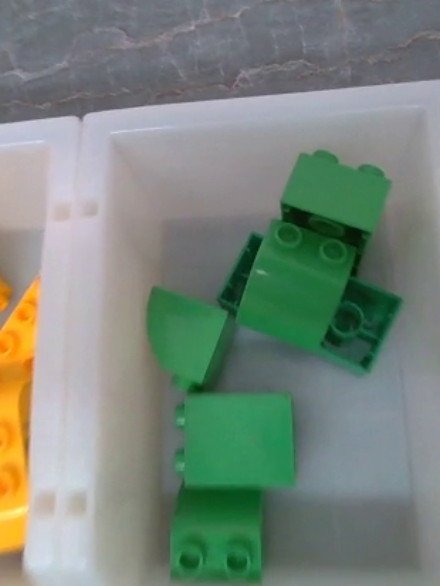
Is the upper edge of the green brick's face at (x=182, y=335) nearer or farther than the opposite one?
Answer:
farther
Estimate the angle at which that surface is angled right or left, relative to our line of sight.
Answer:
16 degrees left
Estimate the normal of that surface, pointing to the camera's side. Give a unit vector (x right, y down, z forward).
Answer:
x=-0.21, y=-0.23, z=-0.95
